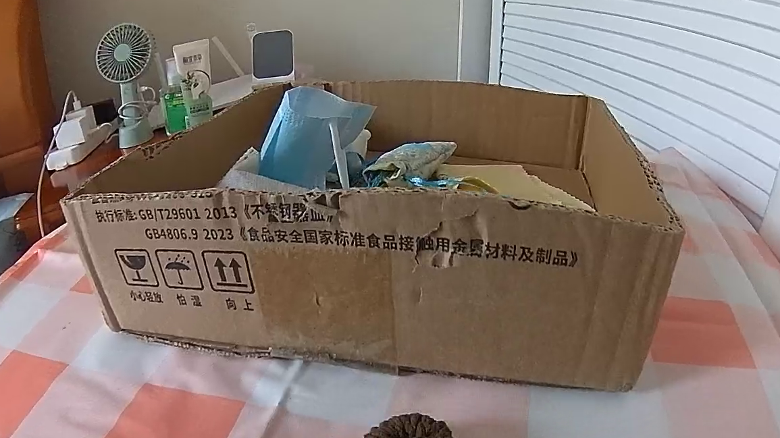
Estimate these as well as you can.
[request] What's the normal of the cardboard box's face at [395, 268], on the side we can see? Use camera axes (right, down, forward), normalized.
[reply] x=-0.22, y=0.43, z=-0.87
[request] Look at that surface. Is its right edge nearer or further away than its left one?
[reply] nearer
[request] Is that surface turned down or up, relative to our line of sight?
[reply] down
